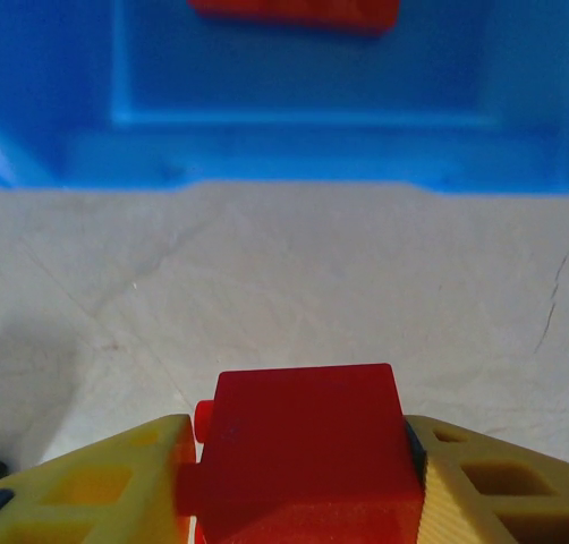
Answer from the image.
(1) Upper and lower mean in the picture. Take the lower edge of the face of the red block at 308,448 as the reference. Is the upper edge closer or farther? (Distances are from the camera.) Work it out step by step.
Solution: Normal (right, down, forward): (-0.03, -0.85, -0.53)
Result: Farther.
